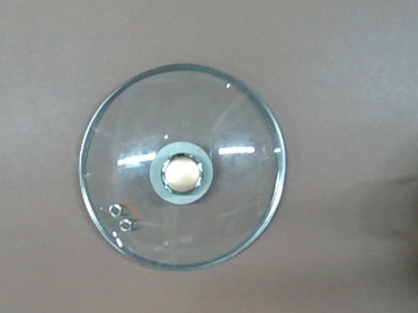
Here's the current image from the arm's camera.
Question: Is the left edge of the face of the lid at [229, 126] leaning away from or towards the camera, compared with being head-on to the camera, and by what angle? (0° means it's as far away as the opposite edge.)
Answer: Towards the camera by 8 degrees.

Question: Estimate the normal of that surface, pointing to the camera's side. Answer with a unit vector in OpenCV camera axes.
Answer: [0.10, 0.01, -0.99]

